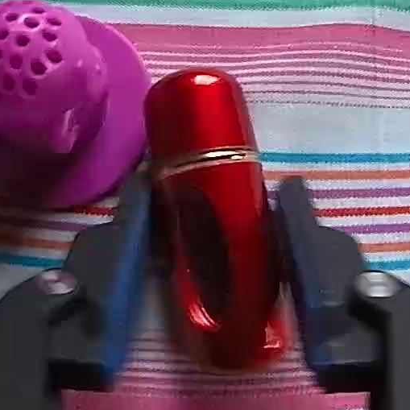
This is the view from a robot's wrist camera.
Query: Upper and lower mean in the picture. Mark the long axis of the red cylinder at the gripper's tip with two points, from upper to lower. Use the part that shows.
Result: (194, 68) and (237, 369)
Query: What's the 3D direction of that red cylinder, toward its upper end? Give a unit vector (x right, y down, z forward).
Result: [-0.13, -0.98, 0.12]
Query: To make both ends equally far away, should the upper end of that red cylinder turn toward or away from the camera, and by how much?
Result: turn it 6° toward the camera
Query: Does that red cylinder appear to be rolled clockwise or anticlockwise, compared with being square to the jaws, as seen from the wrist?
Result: anticlockwise
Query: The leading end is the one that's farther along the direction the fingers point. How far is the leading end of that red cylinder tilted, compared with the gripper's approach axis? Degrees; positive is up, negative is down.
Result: 51
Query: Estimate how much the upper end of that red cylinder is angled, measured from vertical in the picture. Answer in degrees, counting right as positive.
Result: -8
